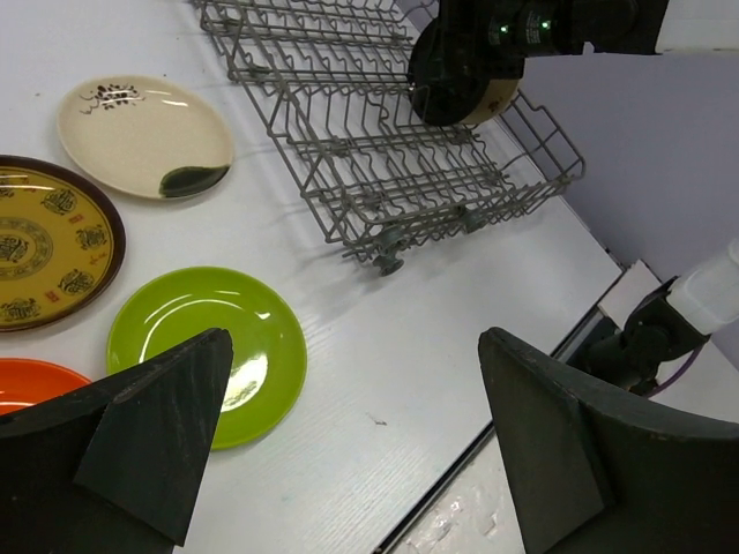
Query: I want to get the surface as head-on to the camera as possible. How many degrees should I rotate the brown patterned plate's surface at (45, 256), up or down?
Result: turn it 31° down
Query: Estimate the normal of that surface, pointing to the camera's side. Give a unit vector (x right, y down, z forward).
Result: (0.45, -0.48, -0.76)
